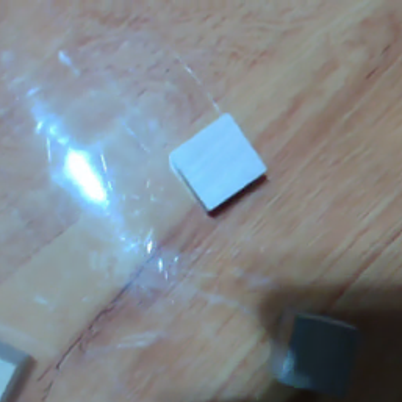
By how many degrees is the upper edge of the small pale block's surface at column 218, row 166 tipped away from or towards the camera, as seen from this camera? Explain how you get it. Normal (right, down, forward): (0.02, -0.03, -1.00)
Result: away by 4°
